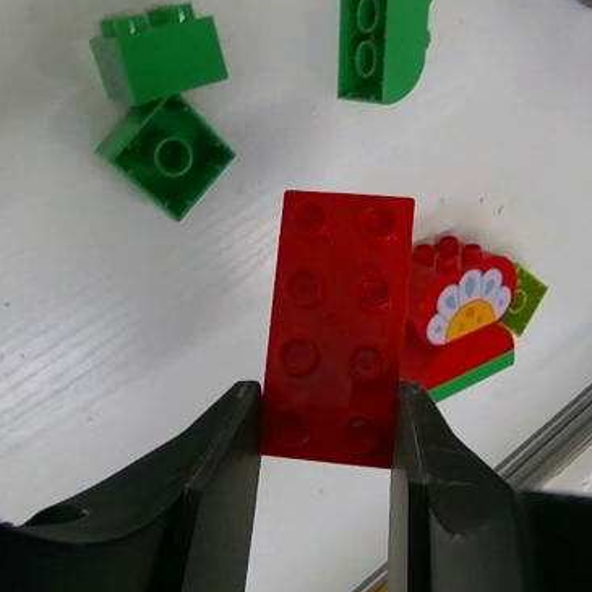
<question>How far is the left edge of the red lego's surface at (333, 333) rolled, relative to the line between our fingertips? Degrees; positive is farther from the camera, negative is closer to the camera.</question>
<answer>4</answer>
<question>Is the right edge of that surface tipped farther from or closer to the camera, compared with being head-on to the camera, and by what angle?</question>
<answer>4 degrees closer to the camera</answer>
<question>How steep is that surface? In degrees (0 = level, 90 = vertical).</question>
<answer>49 degrees</answer>
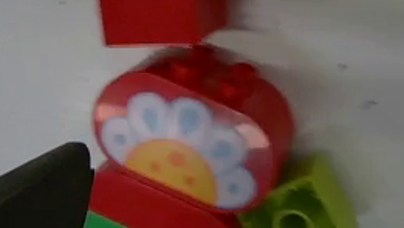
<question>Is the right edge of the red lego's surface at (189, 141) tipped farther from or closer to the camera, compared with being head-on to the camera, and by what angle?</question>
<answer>21 degrees closer to the camera</answer>
